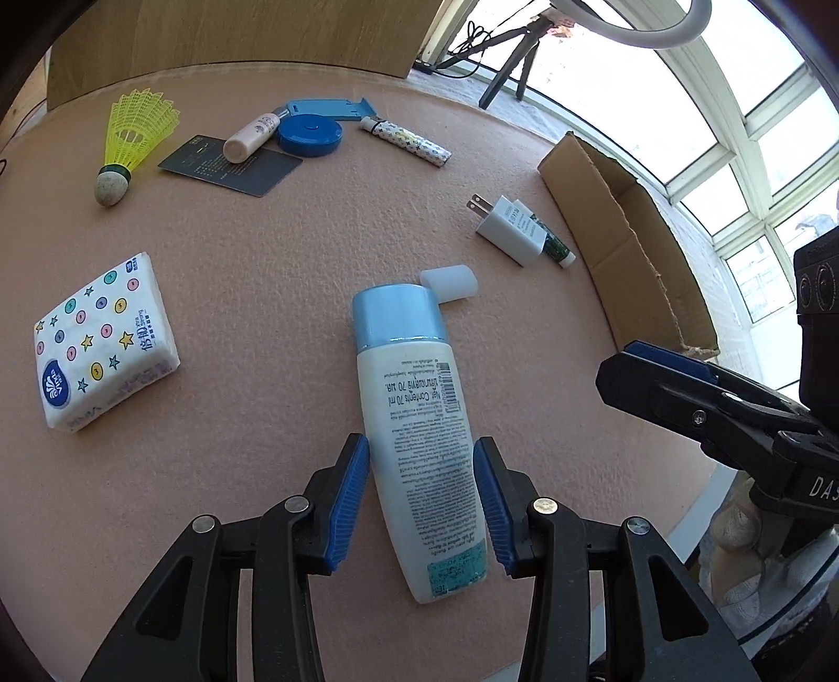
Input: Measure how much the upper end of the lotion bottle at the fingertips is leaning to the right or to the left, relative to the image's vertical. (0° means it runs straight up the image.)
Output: To the left by 12 degrees.
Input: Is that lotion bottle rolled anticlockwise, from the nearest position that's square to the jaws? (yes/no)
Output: Yes.
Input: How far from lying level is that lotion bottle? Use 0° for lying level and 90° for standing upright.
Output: 4 degrees.
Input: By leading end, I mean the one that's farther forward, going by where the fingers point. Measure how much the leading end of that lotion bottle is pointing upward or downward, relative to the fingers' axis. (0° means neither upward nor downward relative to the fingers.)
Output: Upward by 62 degrees.
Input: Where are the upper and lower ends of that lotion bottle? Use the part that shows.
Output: (388,284) and (455,597)
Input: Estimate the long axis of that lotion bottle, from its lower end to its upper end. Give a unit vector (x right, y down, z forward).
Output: [-0.20, -0.95, 0.26]
